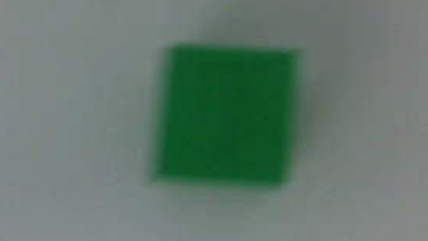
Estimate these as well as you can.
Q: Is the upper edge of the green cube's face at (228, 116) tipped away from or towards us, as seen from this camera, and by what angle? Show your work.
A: Normal (right, down, forward): x=0.02, y=-0.06, z=-1.00
Result: Away by 4°.
